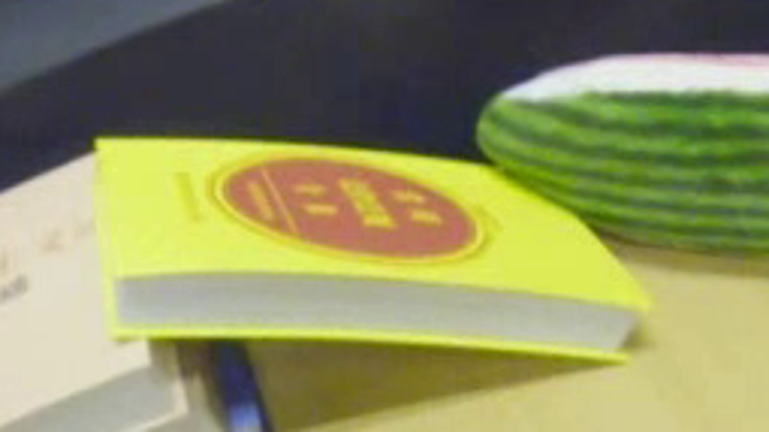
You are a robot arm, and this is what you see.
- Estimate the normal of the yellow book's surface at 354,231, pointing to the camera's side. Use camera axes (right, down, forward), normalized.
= (0.24, -0.86, -0.44)
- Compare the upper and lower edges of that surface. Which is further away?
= The upper edge
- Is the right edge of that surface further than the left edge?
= Yes
